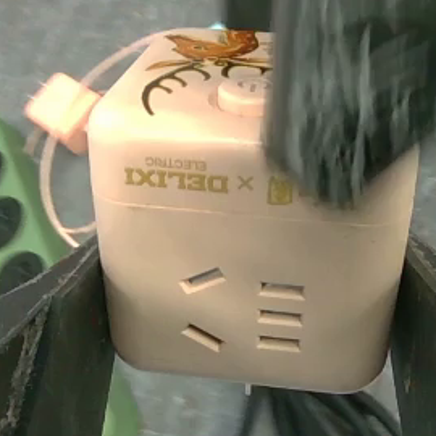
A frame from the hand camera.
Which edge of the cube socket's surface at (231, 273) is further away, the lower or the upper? lower
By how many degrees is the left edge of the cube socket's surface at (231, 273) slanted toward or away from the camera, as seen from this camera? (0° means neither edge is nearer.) 13° away
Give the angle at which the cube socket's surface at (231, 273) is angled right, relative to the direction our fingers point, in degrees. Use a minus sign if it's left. -9
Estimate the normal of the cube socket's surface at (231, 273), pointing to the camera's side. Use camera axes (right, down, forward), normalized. x=-0.20, y=0.52, z=-0.83
